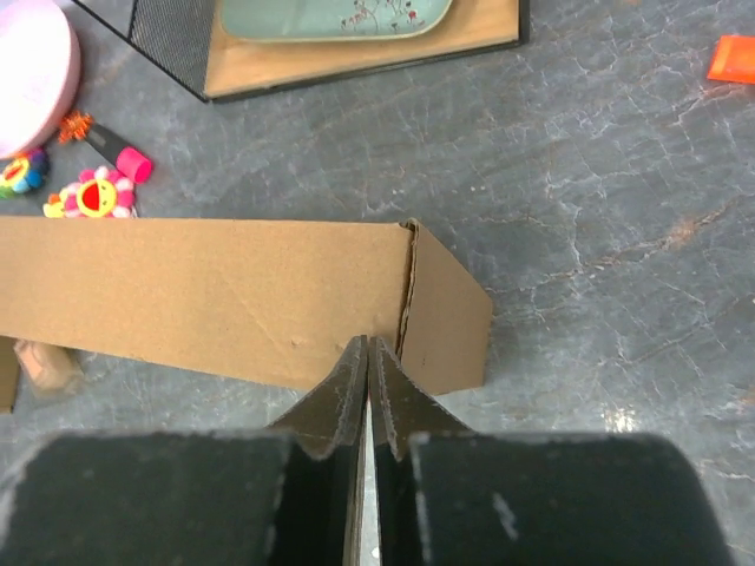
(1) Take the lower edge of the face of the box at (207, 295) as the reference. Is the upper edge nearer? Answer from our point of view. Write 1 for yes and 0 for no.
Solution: 0
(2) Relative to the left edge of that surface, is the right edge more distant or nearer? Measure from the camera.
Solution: Nearer.
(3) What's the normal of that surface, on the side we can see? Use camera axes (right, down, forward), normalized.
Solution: [-0.34, -0.19, -0.92]
